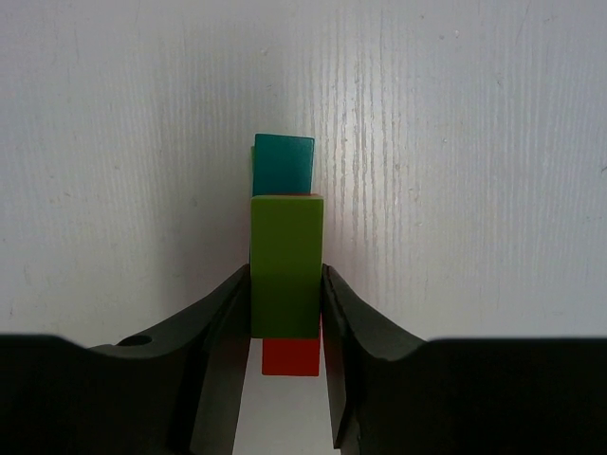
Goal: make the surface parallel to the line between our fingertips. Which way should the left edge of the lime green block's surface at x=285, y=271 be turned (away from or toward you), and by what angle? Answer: Turn it toward me by 1°.
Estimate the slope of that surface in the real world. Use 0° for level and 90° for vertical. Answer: 2°.
